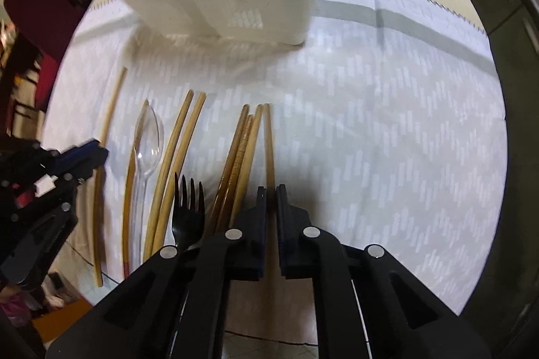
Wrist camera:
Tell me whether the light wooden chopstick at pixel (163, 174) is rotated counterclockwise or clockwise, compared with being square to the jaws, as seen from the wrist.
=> Clockwise
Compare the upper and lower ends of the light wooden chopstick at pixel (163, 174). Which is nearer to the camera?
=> The upper end
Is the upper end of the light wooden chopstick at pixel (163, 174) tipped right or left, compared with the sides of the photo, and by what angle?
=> Right by 15 deg
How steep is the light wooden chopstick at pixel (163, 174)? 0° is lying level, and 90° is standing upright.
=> 1 deg
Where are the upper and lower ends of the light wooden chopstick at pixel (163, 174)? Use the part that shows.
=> (192, 89) and (146, 261)
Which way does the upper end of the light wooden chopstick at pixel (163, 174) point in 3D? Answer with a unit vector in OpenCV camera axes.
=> (0.31, -0.95, -0.08)
